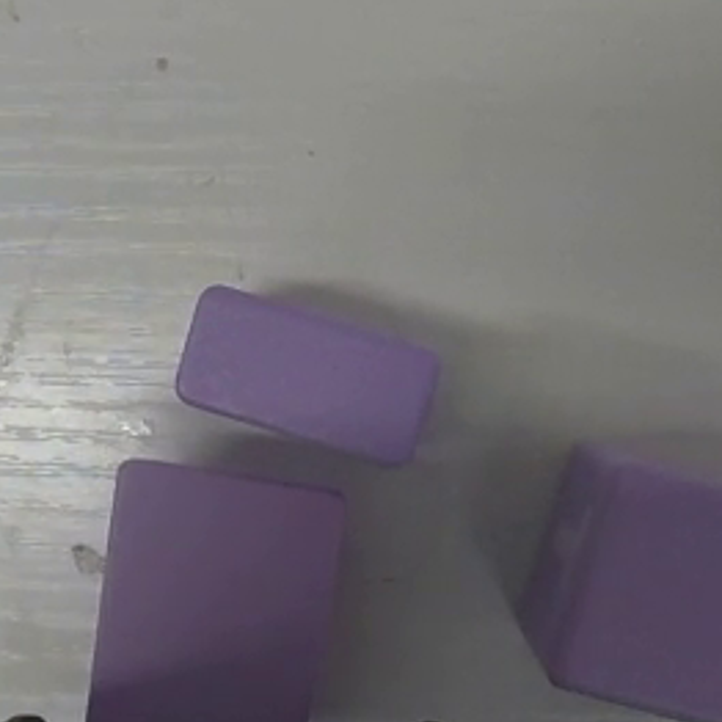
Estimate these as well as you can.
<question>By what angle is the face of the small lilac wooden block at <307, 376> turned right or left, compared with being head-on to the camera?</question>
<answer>Left by 4 degrees</answer>
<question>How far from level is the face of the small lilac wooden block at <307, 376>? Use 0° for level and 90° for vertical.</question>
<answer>1 degree</answer>
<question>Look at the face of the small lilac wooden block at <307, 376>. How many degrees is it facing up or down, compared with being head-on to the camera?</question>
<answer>Down by 1 degree</answer>
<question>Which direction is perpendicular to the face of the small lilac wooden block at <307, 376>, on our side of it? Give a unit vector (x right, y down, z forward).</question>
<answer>(-0.02, 0.00, -1.00)</answer>
